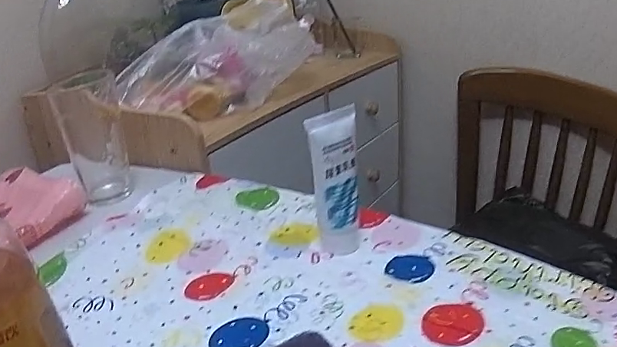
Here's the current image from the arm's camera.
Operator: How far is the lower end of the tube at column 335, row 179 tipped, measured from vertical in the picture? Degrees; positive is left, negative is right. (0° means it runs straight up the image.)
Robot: -4
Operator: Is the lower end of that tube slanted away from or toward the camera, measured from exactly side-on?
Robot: Away
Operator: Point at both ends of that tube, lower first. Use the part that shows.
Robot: column 340, row 255 and column 329, row 104
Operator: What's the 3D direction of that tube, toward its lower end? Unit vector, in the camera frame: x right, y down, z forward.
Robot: x=0.09, y=0.95, z=0.31
